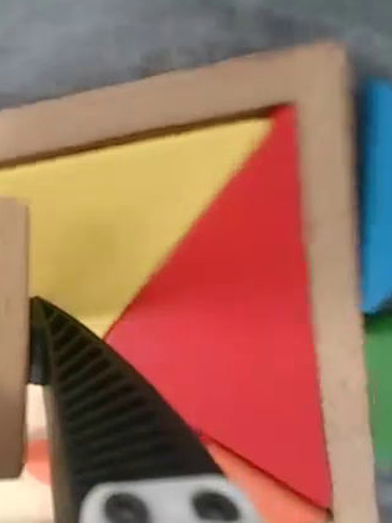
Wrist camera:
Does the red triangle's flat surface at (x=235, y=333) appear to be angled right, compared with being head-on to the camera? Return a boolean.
True
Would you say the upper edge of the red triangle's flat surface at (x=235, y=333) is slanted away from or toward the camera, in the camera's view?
Toward
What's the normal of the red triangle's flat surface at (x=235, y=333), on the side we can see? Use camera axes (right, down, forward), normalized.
(0.11, 0.35, -0.93)
